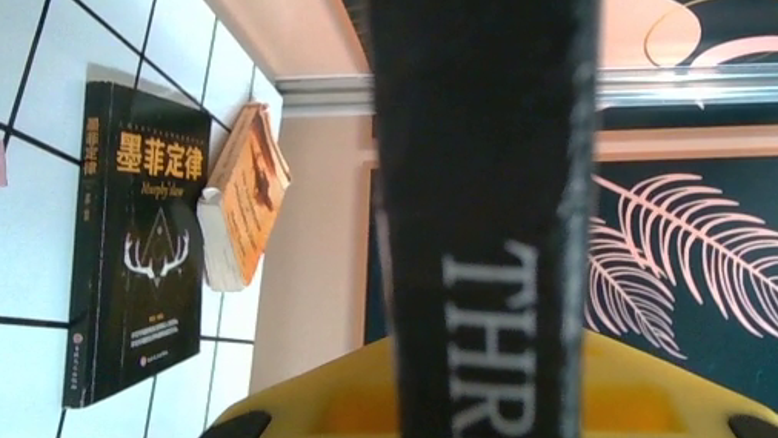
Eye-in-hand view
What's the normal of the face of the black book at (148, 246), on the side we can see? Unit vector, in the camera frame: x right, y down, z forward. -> (0.98, -0.01, -0.19)
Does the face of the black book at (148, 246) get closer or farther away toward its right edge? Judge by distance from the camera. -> Farther away.
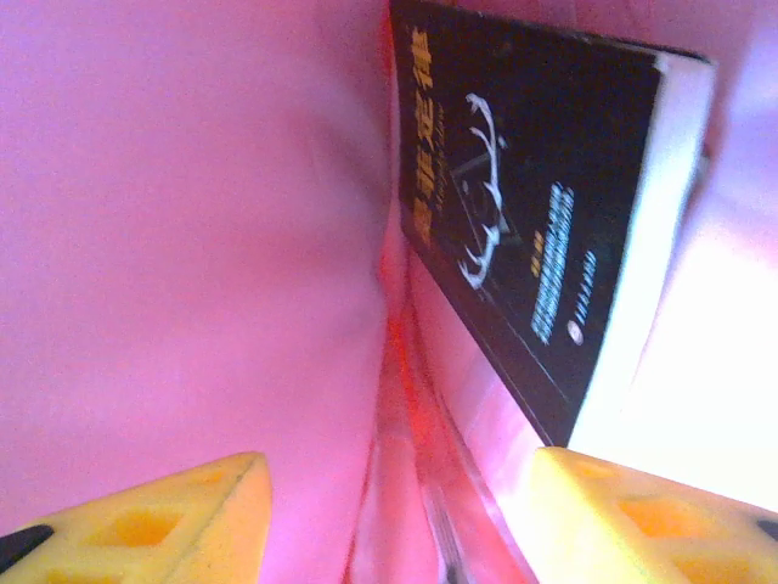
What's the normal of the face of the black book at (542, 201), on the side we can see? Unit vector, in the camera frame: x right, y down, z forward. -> (-0.93, 0.26, -0.26)
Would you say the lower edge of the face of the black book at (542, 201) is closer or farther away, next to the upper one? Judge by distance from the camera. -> Farther away.
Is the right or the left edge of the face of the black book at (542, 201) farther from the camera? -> The left edge.
